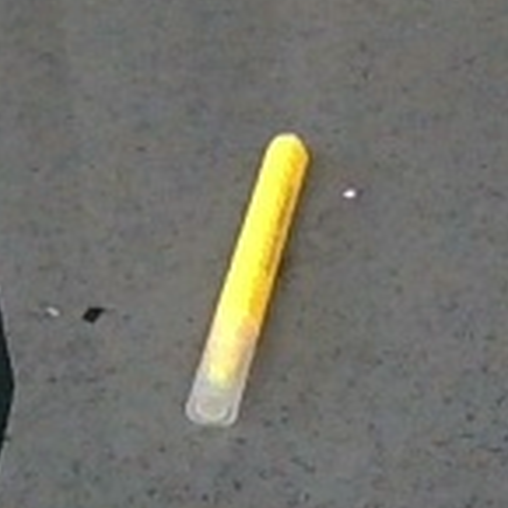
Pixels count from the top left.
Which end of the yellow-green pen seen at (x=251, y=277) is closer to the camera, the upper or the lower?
the lower end

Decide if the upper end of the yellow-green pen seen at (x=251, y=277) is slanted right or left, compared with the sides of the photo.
right

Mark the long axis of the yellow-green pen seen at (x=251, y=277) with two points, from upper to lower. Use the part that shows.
(x=294, y=135) and (x=206, y=425)

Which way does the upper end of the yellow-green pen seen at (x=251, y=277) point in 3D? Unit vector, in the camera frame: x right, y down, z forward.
(0.21, -0.69, 0.69)

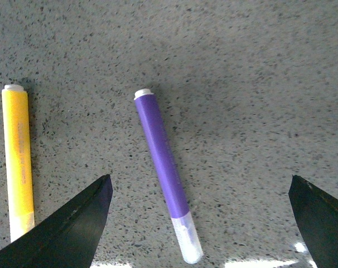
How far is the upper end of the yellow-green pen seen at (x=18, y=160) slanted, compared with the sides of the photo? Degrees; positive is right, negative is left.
-3

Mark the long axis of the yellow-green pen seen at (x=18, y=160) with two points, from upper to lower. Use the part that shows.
(x=14, y=84) and (x=22, y=238)

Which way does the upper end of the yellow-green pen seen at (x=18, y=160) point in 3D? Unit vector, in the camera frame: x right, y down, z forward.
(-0.04, -1.00, 0.00)

